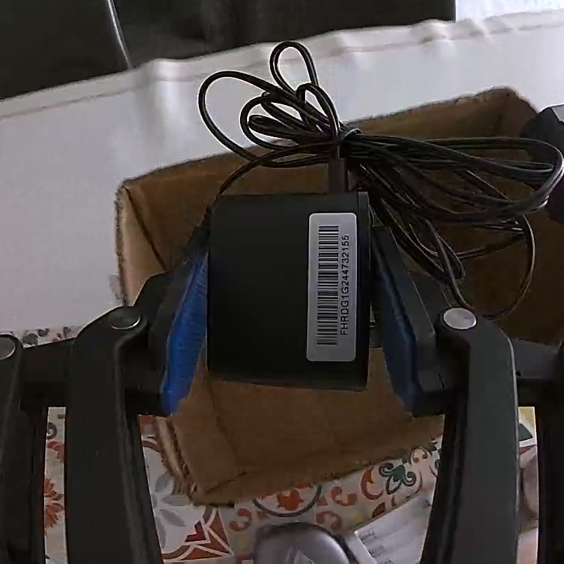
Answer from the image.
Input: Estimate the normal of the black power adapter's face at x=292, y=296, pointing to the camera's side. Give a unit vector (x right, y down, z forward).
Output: [-0.17, 0.01, -0.99]
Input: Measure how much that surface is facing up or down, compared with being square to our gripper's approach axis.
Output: 35° up
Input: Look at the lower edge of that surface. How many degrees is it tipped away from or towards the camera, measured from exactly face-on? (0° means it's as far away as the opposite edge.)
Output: 3° away from the camera
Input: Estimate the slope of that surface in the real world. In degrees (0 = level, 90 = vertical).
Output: 25°
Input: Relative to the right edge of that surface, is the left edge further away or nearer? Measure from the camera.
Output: further away
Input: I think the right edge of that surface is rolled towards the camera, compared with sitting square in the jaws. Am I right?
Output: yes
